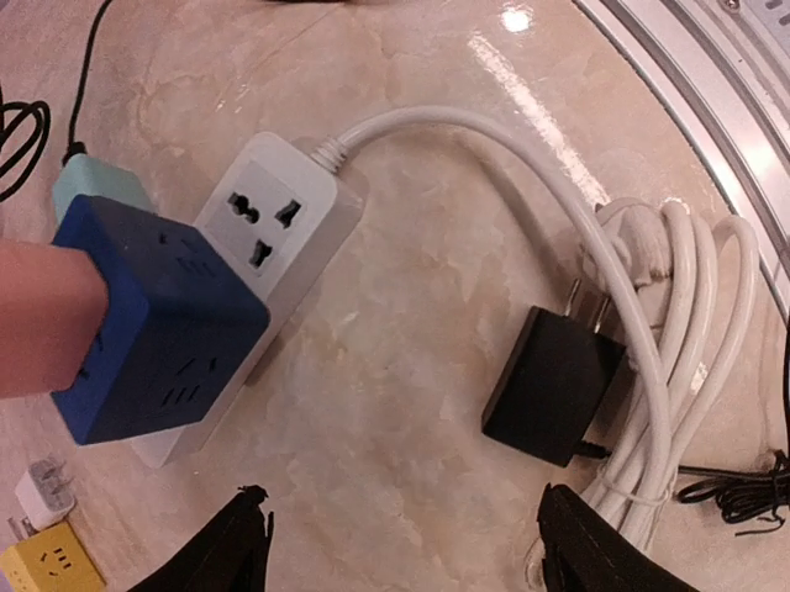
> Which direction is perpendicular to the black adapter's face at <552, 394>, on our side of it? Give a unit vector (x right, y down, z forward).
(-0.21, -0.01, -0.98)
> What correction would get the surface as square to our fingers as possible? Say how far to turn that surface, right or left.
turn it right by 13 deg
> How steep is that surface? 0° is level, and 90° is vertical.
1 deg
